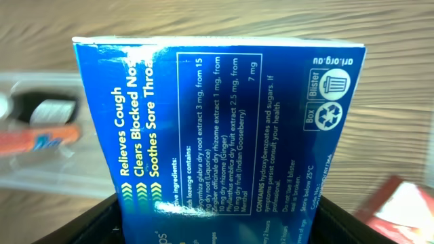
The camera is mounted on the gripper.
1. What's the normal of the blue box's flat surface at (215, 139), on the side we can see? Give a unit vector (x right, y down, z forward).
[0.01, 0.33, -0.94]
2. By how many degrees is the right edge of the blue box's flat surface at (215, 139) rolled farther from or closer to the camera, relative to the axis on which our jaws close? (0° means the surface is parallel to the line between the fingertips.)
Farther by 1 degree
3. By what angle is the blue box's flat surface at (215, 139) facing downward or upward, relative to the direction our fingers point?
Up by 6 degrees
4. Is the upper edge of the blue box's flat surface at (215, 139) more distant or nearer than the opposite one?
Nearer
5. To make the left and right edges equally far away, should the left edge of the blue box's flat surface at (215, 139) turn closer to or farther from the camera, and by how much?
0 degrees
